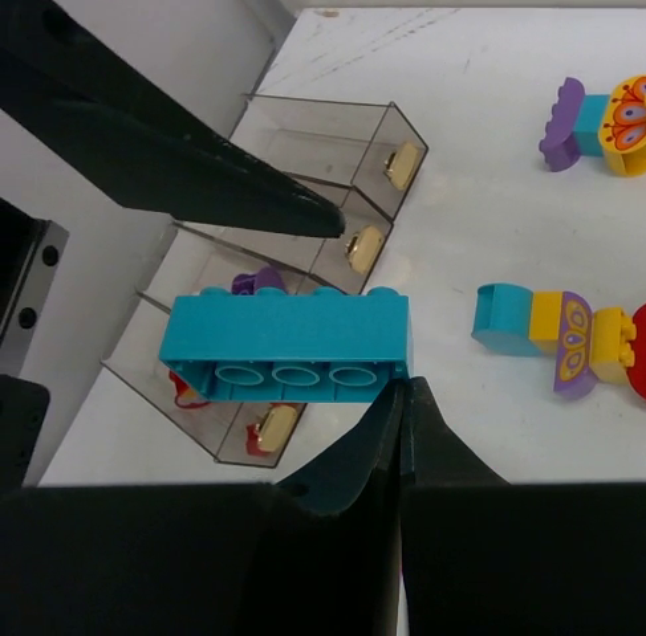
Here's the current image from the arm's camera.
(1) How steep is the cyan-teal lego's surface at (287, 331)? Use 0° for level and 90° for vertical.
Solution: 27°.
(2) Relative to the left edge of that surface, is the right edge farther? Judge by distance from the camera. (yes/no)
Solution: No.
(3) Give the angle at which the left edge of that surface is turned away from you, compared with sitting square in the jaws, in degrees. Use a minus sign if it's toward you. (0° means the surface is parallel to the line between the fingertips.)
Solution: 1
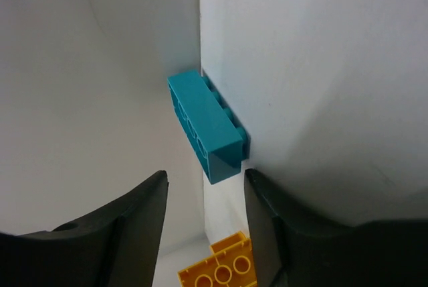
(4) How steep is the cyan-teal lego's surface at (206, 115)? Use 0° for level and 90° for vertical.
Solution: 90°.
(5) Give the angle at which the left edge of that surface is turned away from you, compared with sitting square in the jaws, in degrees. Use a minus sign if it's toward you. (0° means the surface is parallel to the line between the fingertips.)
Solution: 1
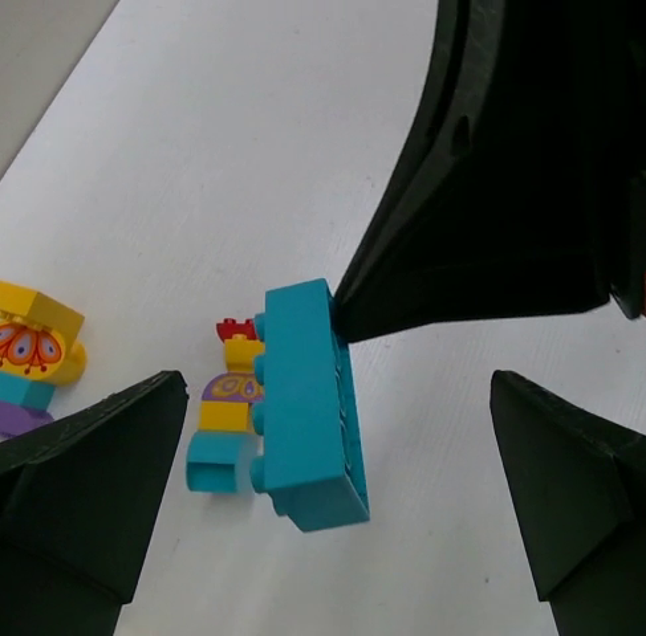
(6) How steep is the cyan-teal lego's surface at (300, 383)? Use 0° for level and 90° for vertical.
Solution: 28°.
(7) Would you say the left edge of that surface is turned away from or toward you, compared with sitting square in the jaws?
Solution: Away from me.
